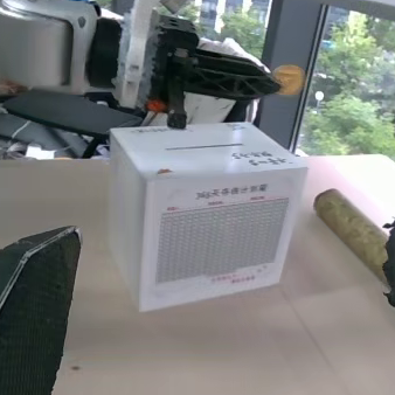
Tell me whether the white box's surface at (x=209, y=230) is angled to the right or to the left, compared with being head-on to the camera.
To the right.
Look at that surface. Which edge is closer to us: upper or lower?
The upper edge.
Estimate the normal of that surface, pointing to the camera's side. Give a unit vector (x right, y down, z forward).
[0.40, 0.34, -0.85]
